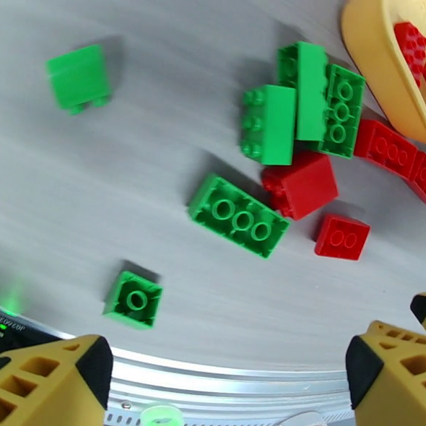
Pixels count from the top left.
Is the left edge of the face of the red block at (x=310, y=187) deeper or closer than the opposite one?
closer

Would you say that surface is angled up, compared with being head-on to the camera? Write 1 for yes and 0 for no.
0

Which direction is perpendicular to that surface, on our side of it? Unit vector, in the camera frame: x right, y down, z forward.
x=0.26, y=0.31, z=-0.91

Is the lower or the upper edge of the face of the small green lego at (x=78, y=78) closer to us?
the upper edge

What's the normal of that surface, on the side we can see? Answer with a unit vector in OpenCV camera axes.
x=0.28, y=0.61, z=-0.74

